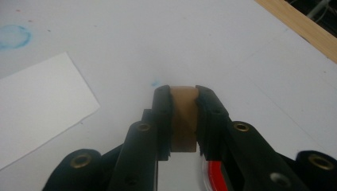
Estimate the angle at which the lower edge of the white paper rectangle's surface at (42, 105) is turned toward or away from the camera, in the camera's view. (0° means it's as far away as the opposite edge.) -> 26 degrees toward the camera.
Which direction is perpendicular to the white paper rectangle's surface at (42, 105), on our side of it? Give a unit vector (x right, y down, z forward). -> [0.11, -0.43, -0.89]
